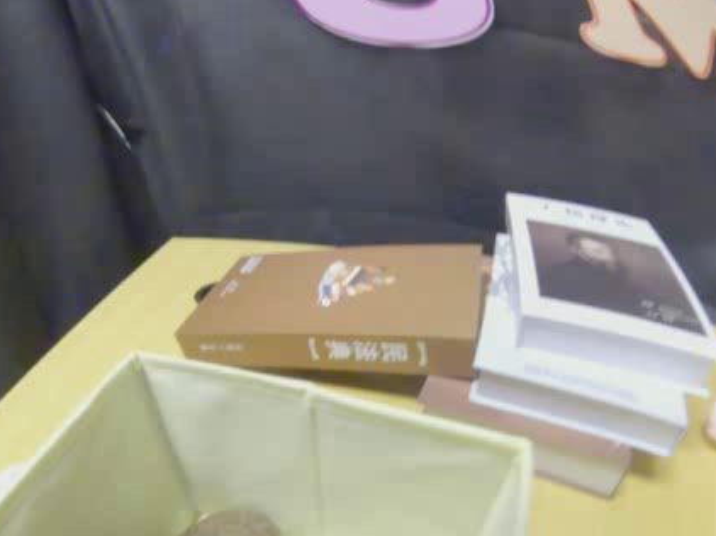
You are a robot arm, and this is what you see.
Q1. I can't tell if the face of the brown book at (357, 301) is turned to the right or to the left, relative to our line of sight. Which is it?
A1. left

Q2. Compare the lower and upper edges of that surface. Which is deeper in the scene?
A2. upper

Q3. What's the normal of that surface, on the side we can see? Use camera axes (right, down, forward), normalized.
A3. x=-0.19, y=-0.88, z=-0.44

